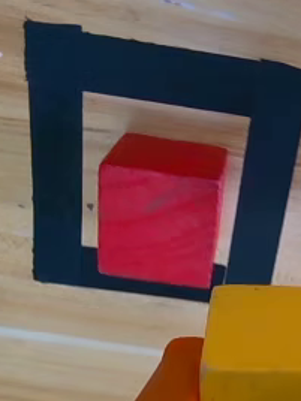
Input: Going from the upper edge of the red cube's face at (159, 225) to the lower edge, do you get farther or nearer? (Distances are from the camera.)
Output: Farther.
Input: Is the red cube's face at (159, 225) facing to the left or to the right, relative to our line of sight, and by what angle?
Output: 10° to the left.
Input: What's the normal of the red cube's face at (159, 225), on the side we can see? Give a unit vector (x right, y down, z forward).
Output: (-0.17, 0.36, -0.92)
